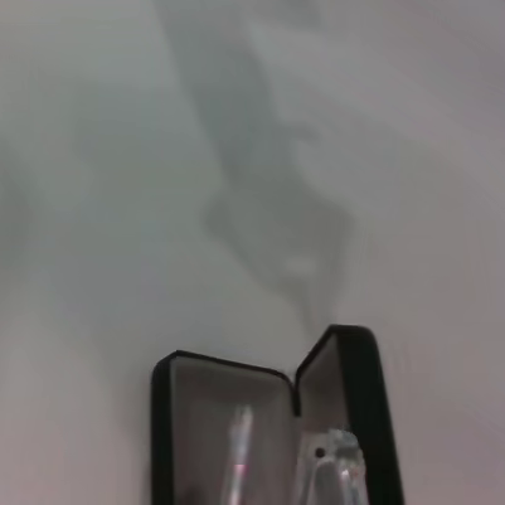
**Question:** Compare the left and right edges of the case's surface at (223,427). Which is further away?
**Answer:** Right

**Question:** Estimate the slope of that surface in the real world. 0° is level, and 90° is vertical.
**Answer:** 4 degrees

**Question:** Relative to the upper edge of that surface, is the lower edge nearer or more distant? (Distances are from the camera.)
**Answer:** Nearer

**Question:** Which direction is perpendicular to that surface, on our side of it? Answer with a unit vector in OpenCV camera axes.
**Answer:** [0.53, -0.38, -0.75]

